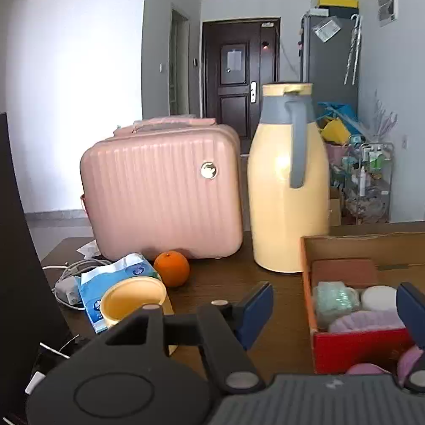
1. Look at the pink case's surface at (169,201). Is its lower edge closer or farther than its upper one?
Farther.
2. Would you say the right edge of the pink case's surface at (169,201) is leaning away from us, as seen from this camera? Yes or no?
No.
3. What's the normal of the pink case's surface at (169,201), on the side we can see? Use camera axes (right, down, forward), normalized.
(-0.10, 0.38, -0.92)
